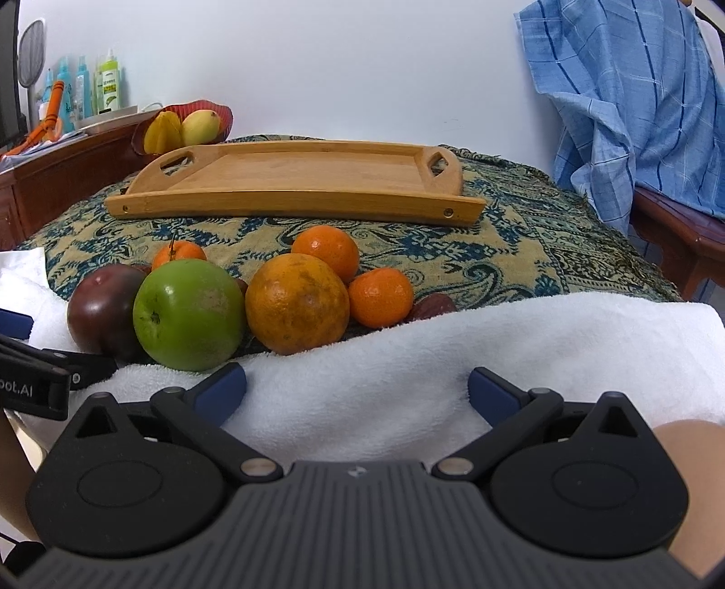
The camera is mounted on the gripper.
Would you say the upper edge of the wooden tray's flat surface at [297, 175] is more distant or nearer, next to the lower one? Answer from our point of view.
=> More distant
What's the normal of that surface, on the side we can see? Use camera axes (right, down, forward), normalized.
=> (0.04, -0.82, -0.57)
